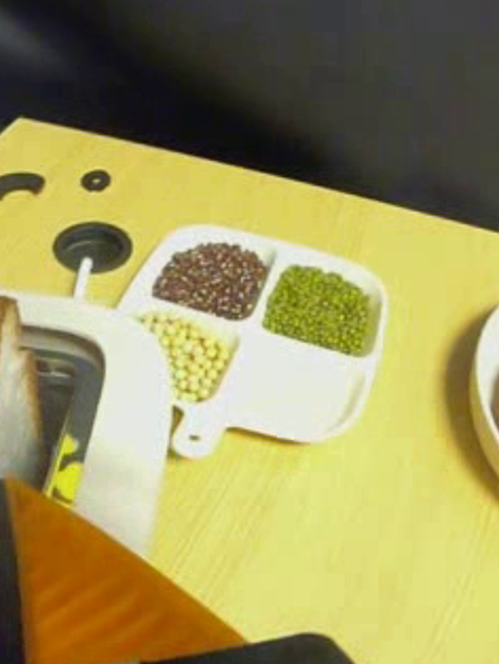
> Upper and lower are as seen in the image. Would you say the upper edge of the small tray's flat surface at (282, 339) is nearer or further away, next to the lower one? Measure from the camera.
Further away.
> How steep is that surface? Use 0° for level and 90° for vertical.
1 deg.
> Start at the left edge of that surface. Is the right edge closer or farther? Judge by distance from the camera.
Farther.
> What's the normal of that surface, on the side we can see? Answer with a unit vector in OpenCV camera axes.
(0.15, -0.66, -0.73)
